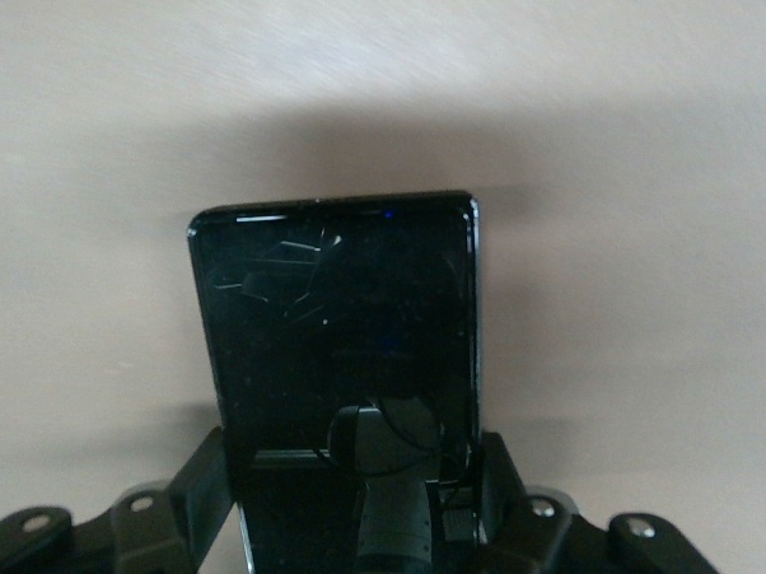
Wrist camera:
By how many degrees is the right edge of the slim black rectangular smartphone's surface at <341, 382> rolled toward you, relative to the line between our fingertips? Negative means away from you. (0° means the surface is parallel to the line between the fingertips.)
3
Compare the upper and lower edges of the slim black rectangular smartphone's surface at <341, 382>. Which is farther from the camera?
Lower
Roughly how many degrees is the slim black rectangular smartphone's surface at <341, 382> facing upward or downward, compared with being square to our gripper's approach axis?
Down by 8 degrees
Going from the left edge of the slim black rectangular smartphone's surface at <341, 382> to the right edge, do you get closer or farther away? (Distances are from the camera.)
Closer
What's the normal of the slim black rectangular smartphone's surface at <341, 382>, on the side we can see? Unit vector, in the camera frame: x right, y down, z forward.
x=-0.07, y=0.29, z=-0.96
